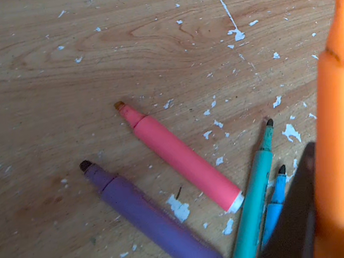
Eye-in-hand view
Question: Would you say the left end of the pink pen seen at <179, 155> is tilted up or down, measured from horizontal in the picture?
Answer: Up.

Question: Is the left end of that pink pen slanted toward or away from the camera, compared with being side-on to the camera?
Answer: Away.

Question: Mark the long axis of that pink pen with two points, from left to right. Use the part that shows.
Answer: <116, 102> and <240, 206>

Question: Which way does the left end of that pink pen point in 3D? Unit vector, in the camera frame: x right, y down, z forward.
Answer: [-0.74, -0.63, 0.24]

